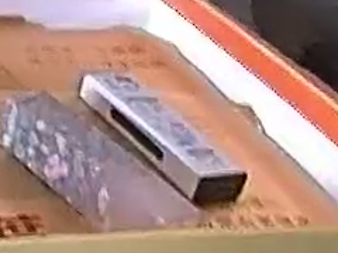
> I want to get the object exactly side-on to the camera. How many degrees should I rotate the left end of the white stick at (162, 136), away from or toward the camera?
Turn it 37° toward the camera
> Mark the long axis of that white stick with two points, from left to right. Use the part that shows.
(86, 74) and (236, 201)
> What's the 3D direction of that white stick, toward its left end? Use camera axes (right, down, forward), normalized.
[-0.62, -0.51, 0.59]
